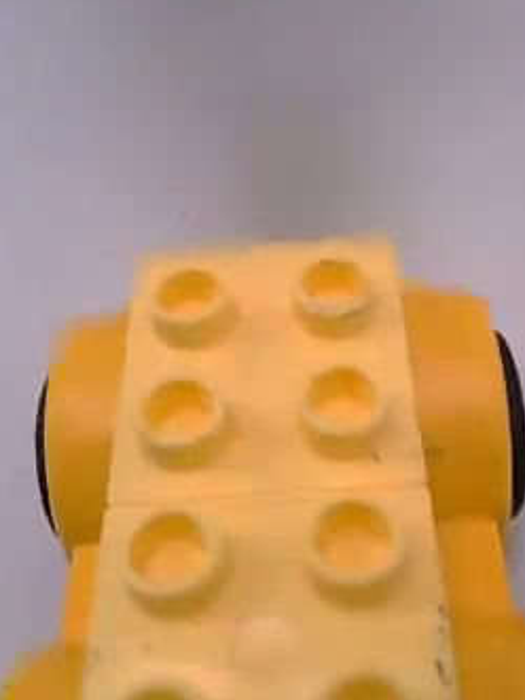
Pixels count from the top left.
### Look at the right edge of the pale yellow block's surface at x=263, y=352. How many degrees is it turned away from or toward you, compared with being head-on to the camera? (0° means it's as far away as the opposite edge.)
Toward by 6 degrees.

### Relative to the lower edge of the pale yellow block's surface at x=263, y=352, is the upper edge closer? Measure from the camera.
No.

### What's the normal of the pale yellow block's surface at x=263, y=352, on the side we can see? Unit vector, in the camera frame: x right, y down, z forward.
(-0.08, -0.66, -0.75)

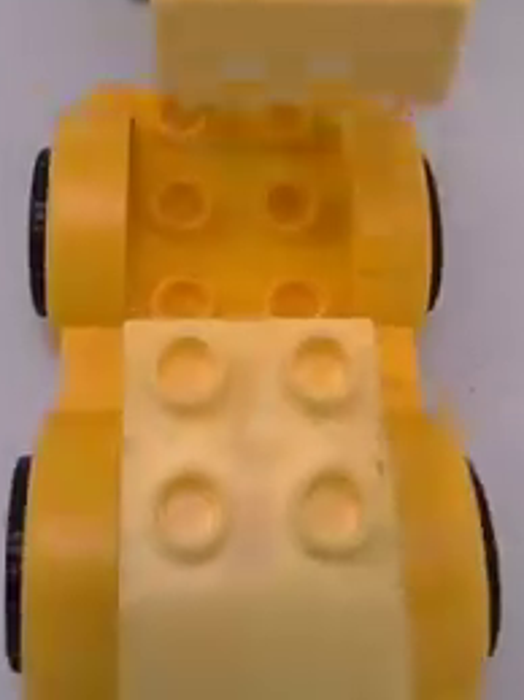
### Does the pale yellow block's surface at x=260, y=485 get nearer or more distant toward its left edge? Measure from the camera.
Nearer.

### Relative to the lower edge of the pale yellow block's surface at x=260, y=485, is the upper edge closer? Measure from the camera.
No.

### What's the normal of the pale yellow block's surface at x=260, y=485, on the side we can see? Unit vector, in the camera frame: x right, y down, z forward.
(0.14, -0.33, -0.93)

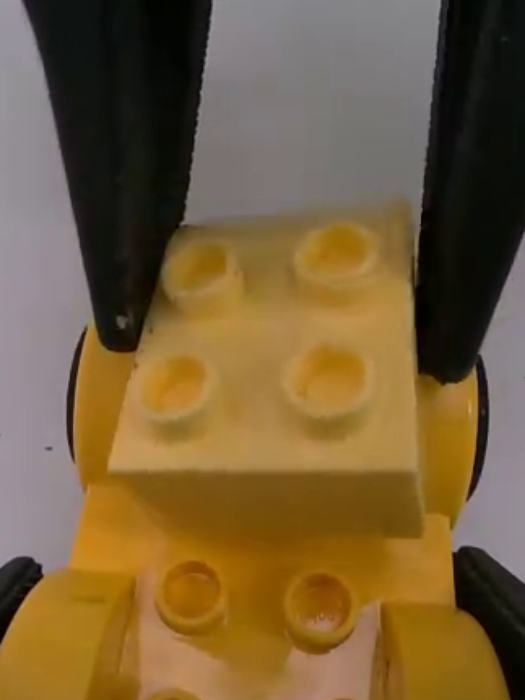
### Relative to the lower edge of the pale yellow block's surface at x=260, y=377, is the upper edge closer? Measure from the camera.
No.

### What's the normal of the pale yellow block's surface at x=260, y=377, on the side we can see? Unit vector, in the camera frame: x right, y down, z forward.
(-0.11, -0.47, -0.87)

